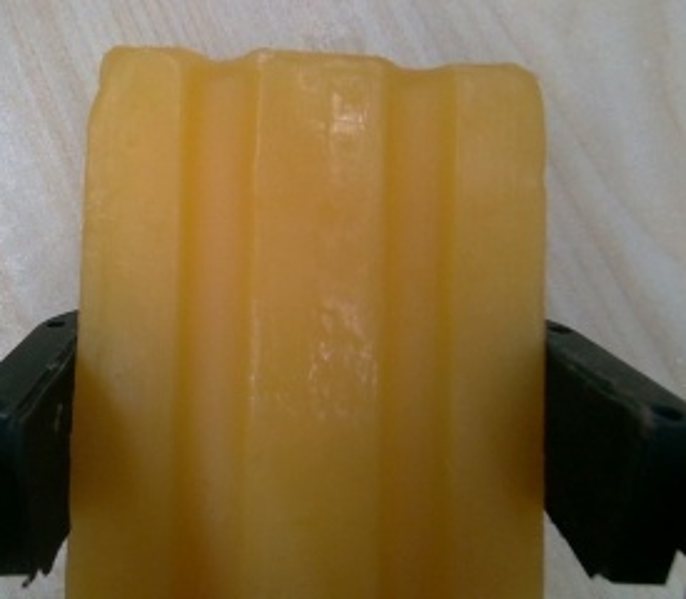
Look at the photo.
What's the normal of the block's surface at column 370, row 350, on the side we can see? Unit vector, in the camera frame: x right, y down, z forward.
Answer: x=0.26, y=-0.04, z=-0.97
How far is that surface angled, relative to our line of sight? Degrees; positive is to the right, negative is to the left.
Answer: 18
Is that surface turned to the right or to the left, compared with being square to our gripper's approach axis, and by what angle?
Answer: to the right by 4°
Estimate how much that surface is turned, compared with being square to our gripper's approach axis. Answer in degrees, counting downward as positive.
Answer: -20
